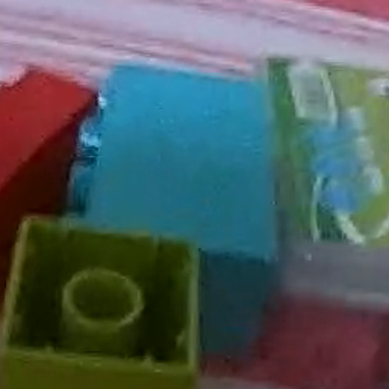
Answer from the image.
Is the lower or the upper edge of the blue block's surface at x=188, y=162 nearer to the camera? lower
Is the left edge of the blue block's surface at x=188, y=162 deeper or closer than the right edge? closer
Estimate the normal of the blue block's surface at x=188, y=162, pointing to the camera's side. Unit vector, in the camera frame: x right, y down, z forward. x=0.14, y=-0.75, z=-0.65
